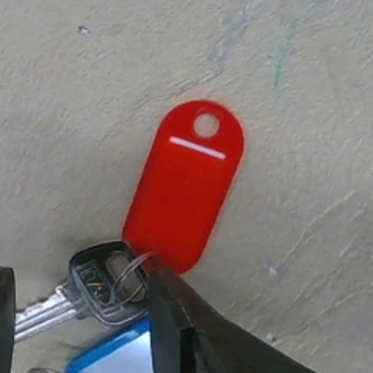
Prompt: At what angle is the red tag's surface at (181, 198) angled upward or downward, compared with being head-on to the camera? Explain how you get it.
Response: Normal (right, down, forward): [0.02, 0.29, -0.96]
Result: down by 18 deg

